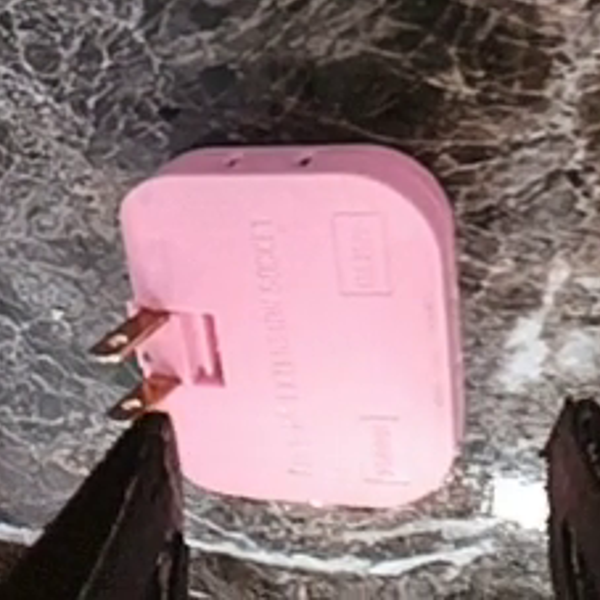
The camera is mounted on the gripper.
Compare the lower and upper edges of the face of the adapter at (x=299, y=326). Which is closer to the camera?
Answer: upper
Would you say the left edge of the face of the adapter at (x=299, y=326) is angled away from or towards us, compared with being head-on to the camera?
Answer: away
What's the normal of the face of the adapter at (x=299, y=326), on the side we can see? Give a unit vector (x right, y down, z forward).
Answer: x=-0.26, y=0.44, z=-0.86
